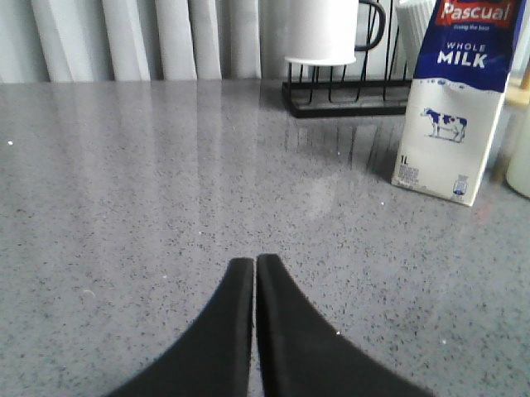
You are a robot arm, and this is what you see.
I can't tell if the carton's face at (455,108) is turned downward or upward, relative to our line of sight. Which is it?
Down.

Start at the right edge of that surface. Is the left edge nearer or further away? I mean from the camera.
Further away.

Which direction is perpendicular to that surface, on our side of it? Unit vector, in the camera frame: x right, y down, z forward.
x=-0.51, y=0.44, z=-0.74

